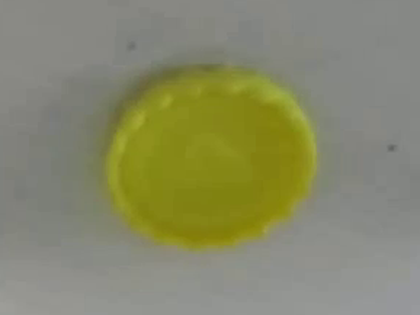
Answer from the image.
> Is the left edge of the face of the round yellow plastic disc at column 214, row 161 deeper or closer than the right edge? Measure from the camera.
Closer
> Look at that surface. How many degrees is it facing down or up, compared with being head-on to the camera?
Down by 35°
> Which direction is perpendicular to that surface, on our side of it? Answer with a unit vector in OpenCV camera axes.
(0.14, 0.57, -0.81)
